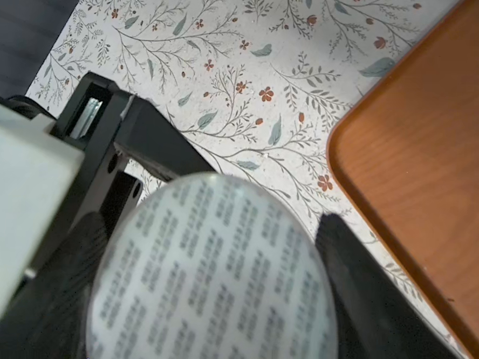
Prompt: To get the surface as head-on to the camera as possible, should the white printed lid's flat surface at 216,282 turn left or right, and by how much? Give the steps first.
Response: Normal (right, down, forward): x=0.10, y=-0.25, z=-0.96
Result: Turn it left by 3°.

